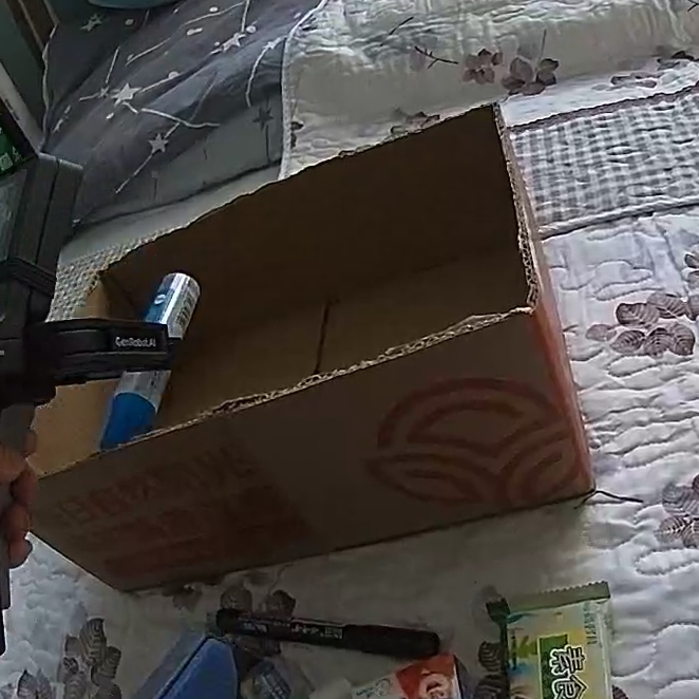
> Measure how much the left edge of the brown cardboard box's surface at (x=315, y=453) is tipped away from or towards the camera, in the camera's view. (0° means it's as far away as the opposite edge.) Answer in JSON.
{"direction": "away", "degrees": 7}
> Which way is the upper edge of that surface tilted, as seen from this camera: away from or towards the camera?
towards
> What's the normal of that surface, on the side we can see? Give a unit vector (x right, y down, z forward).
(-0.06, 0.69, -0.72)
